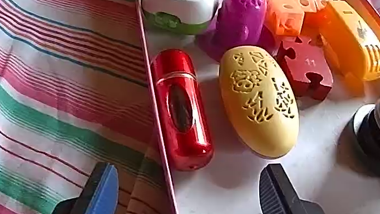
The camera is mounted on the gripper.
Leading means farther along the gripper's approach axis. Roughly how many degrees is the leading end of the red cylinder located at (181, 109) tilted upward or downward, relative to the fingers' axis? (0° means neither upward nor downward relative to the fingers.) Up by 40°.
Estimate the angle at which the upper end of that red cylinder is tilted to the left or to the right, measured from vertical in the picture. Left by 9°.
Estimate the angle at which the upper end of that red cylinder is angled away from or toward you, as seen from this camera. Away by 31°.
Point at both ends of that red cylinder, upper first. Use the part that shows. (172, 48) and (191, 170)
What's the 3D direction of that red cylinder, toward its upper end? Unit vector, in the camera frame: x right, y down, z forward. (-0.14, -0.86, 0.49)
